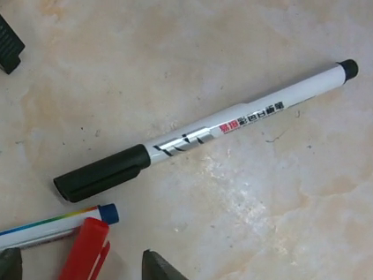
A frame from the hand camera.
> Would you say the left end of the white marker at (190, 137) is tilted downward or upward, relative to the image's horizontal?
downward
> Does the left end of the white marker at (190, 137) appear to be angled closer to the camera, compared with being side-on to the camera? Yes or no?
yes
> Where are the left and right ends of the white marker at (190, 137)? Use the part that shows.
(58, 192) and (357, 67)
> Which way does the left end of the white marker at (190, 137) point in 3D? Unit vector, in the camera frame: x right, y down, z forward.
(-0.88, 0.36, -0.33)
